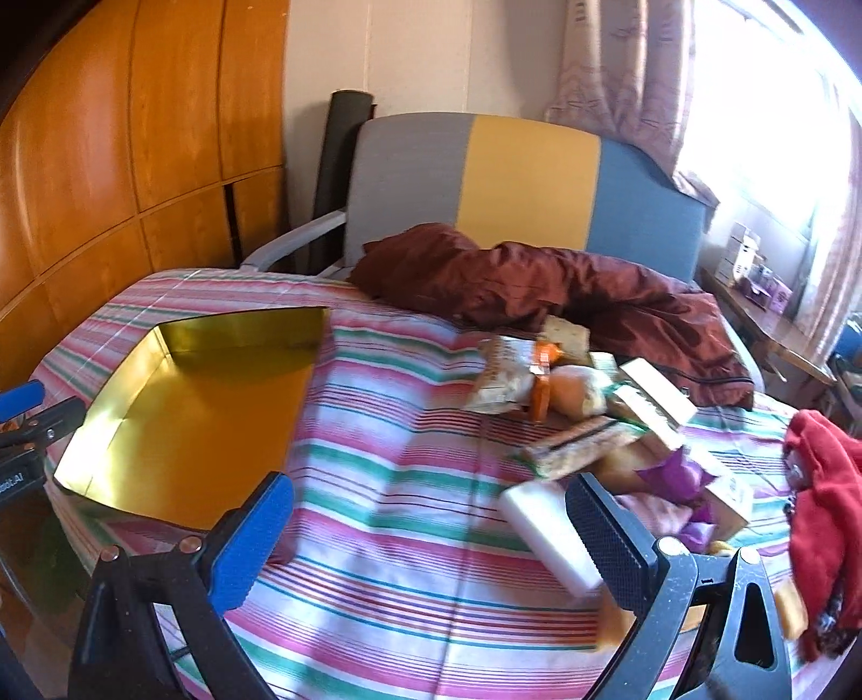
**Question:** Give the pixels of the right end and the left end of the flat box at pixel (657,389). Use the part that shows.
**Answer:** (690,420) and (624,359)

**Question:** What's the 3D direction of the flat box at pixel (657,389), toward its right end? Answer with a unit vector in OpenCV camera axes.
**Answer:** (0.49, 0.57, -0.66)

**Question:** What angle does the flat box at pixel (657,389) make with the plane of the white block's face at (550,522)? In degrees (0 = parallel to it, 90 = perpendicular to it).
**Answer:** 1 deg

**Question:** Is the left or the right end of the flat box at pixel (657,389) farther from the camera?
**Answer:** left

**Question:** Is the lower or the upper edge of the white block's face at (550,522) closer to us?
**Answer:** lower

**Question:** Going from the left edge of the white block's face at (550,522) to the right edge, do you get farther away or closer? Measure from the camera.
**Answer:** farther away

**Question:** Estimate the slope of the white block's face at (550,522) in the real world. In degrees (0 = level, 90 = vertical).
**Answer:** 5 deg

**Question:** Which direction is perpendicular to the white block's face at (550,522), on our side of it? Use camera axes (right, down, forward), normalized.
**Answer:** (0.14, -0.82, -0.56)

